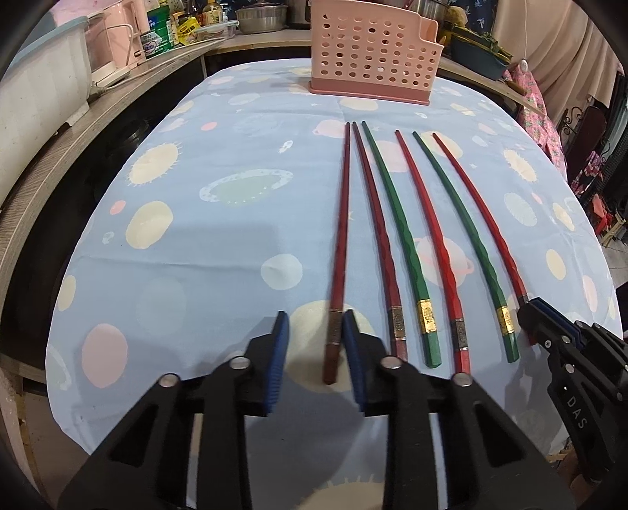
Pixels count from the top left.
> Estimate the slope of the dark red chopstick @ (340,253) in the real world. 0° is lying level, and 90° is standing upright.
0°
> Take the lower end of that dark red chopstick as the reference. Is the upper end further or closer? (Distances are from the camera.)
further
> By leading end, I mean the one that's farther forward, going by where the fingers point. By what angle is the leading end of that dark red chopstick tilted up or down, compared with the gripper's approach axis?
44° up
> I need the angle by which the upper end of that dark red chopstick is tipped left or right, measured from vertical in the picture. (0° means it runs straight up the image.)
4° right
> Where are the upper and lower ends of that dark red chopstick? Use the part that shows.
(347,122) and (328,384)
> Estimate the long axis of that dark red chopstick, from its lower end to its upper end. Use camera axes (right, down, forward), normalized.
(0.12, -0.86, 0.50)
